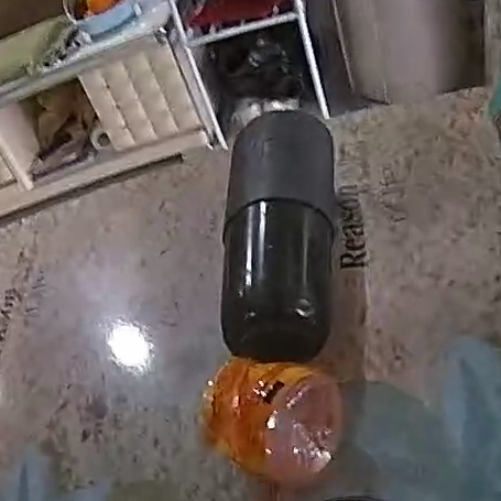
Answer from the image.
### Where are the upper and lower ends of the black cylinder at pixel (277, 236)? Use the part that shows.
(281, 110) and (279, 362)

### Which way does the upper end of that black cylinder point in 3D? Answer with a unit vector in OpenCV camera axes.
[0.01, -0.81, 0.58]

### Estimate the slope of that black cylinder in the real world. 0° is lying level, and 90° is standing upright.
9°

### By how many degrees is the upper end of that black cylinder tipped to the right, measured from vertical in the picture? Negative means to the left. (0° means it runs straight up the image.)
0

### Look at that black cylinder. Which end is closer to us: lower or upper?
Lower

